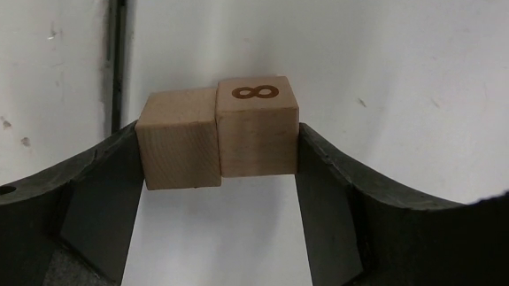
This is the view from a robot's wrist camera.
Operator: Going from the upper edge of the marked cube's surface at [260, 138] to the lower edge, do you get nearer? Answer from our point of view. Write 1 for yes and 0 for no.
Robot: 0
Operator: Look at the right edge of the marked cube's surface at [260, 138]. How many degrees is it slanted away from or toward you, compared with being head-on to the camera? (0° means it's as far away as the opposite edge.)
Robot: away by 4°
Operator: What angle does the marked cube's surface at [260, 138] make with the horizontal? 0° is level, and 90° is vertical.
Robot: 4°
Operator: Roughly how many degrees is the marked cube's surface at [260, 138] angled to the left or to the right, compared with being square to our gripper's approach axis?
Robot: 0°
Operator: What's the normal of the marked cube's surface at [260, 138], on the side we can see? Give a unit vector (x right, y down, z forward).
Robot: [0.04, 0.49, -0.87]
